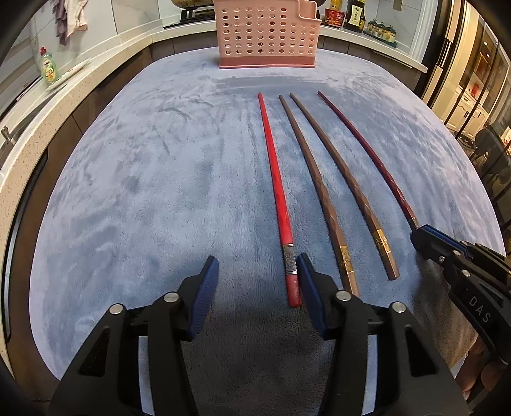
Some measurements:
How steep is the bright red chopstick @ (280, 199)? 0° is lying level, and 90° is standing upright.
0 deg
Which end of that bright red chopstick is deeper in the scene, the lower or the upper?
Upper
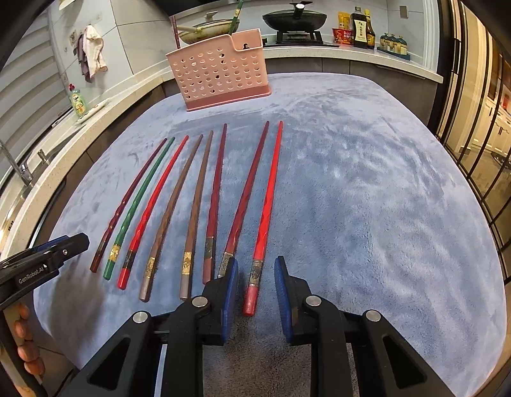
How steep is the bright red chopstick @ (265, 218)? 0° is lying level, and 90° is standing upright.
0 deg
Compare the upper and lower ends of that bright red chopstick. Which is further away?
Upper
